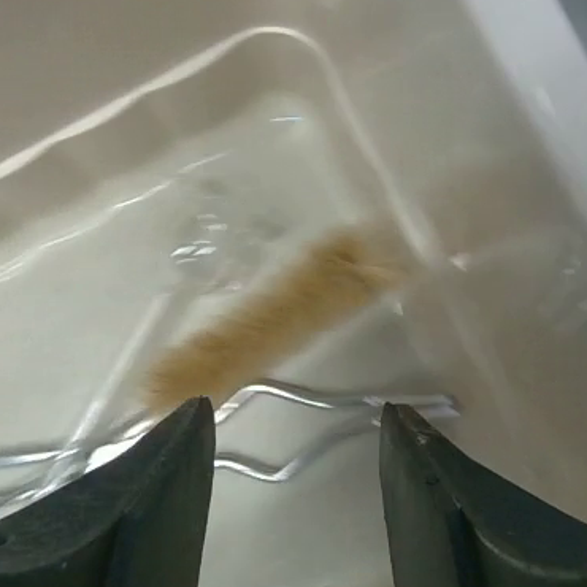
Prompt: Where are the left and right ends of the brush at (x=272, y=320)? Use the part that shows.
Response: (x=146, y=407) and (x=396, y=235)

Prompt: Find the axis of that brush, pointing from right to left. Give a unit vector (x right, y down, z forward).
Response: x=-0.82, y=0.57, z=0.04

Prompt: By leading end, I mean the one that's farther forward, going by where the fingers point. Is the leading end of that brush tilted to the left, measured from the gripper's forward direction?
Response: no

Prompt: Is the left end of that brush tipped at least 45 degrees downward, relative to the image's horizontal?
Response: no

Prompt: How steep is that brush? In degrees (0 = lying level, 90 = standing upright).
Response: 0 degrees

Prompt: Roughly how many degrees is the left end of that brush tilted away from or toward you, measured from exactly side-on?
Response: away from me by 6 degrees

